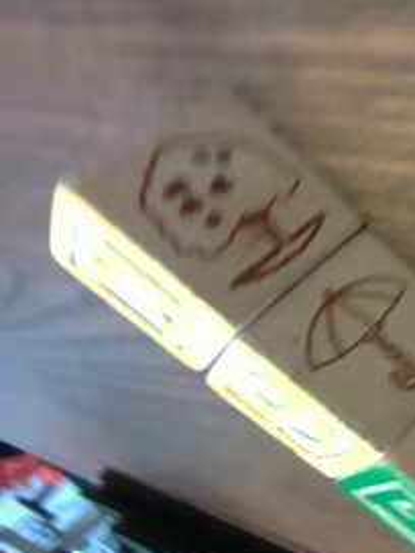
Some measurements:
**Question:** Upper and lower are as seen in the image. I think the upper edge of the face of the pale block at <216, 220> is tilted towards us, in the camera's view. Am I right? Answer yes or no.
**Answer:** no

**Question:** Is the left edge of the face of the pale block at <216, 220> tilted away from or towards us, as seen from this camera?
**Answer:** towards us

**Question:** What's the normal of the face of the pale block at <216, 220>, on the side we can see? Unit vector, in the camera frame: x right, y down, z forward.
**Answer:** x=0.19, y=-0.28, z=-0.94

